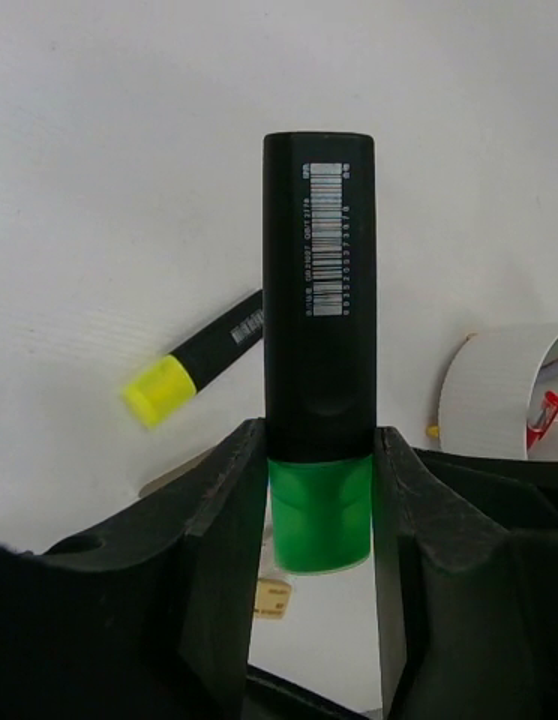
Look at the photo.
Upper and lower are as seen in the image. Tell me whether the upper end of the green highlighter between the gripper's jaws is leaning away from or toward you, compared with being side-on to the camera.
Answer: Toward me.
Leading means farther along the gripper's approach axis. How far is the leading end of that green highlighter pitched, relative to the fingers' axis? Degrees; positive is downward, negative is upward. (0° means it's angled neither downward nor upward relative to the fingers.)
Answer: -54
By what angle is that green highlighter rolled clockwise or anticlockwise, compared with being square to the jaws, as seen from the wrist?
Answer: 1° anticlockwise.
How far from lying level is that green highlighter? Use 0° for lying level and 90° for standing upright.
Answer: 7°.
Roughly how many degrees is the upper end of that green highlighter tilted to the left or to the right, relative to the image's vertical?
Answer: 1° to the left.
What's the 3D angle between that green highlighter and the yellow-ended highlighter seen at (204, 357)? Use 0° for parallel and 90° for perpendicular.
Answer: 64°.
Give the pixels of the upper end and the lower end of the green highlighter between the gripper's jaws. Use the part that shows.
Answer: (317, 132) and (323, 572)
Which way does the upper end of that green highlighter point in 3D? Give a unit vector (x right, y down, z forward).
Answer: x=-0.03, y=-0.97, z=-0.23
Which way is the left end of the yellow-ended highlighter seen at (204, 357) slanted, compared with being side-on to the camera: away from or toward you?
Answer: Toward me.
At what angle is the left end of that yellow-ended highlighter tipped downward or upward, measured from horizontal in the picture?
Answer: 38° downward.
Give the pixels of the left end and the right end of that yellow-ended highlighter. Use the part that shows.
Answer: (133, 413) and (271, 304)
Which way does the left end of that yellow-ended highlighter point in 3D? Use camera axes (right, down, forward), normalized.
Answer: x=-0.66, y=0.58, z=-0.47
